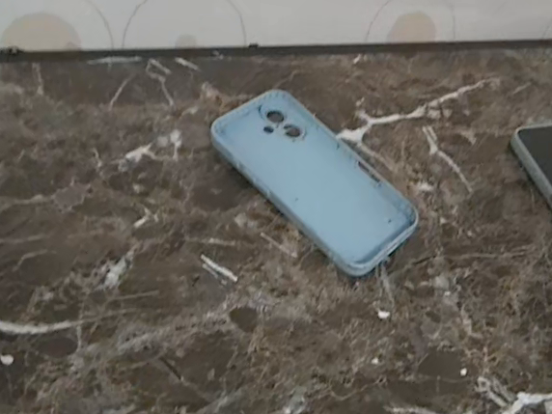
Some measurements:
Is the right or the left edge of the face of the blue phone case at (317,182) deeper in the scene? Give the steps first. Normal (right, down, forward): [0.18, -0.64, -0.75]
Result: right
